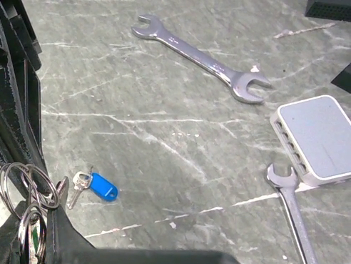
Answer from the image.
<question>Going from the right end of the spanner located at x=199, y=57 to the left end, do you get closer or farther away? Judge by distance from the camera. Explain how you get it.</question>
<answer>Ends: left x=136, y=19; right x=266, y=98
Axis, right to left (right, down, forward): [-0.77, -0.61, 0.20]
Result: farther away</answer>
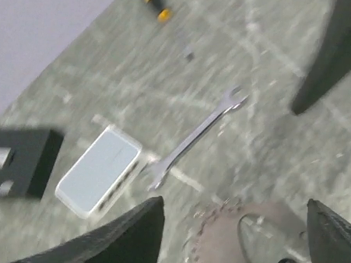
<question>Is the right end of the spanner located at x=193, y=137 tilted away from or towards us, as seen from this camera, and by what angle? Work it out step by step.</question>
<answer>Ends: right x=241, y=90; left x=143, y=185
Axis, left to right (right, down, forward): [0.72, -0.69, 0.07]
Result: away by 6 degrees</answer>
